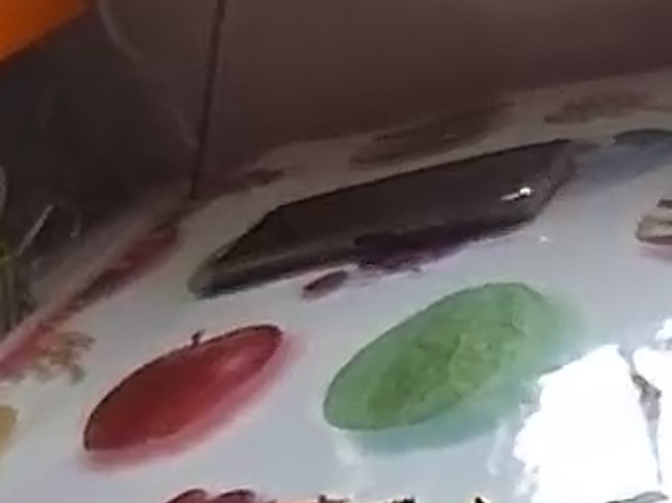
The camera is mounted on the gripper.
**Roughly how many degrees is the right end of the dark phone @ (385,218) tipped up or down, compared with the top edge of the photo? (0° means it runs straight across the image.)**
Up by 13 degrees.

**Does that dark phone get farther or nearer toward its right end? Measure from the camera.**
Nearer.

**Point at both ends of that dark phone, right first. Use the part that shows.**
(580,177) and (192,269)

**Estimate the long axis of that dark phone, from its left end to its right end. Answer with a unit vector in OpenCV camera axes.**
(0.84, -0.20, -0.51)

